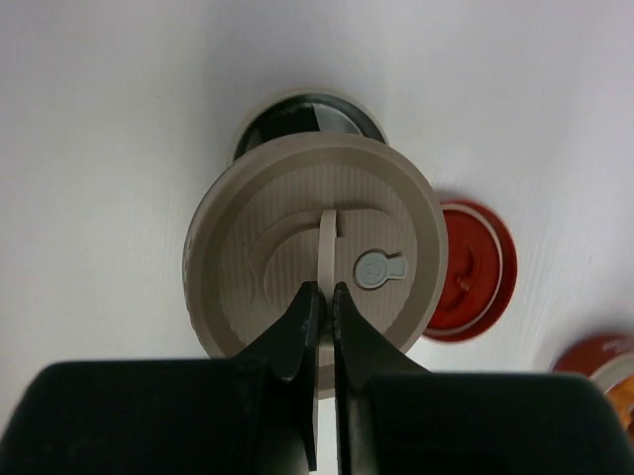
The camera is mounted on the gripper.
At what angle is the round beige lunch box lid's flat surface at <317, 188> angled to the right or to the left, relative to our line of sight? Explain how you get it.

Normal (right, down, forward): (0.08, 0.26, -0.96)
Result: 5 deg to the right

